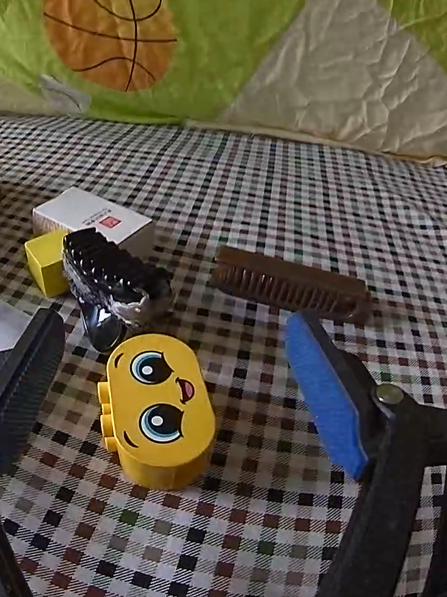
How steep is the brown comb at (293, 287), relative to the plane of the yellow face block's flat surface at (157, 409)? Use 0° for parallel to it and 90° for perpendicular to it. 2°
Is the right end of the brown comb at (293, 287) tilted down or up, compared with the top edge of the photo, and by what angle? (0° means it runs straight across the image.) 14° down
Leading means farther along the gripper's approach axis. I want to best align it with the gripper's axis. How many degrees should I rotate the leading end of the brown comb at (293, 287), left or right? turn it 71° right
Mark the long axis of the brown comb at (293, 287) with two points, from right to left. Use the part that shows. (372, 307) and (213, 266)
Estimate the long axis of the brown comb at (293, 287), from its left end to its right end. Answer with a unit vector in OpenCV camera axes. x=0.96, y=0.28, z=-0.09
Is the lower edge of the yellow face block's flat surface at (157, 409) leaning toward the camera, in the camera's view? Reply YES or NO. YES
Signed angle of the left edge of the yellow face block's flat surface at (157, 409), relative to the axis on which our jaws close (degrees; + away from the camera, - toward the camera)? -1
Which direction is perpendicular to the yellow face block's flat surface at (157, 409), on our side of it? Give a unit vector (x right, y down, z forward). x=0.10, y=-0.70, z=-0.70
